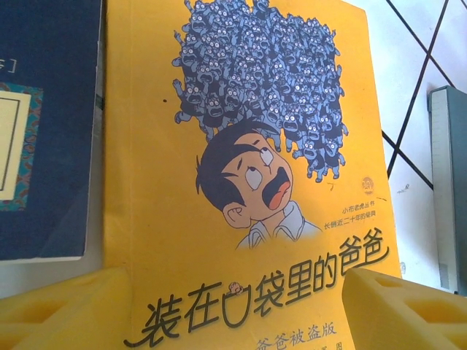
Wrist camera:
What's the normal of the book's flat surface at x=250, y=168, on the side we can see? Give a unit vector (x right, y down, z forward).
(0.43, -0.13, -0.89)
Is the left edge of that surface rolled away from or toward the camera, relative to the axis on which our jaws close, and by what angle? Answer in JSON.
{"direction": "toward", "degrees": 26}
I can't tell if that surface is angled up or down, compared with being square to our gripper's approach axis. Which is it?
up
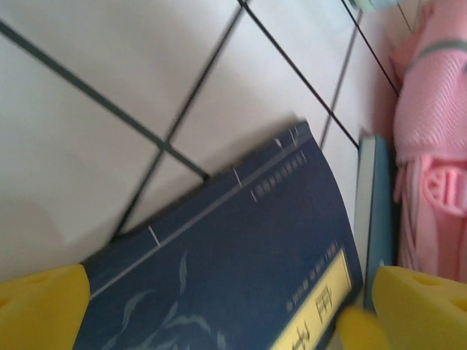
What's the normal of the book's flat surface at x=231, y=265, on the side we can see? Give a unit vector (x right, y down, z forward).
(0.64, -0.12, -0.76)
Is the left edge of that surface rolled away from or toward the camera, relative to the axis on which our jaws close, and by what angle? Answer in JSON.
{"direction": "toward", "degrees": 39}
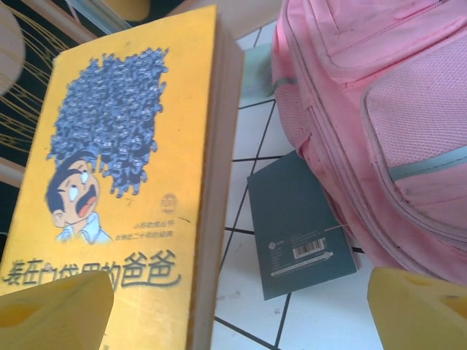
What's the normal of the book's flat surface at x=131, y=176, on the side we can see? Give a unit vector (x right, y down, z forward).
(-0.41, -0.20, -0.89)
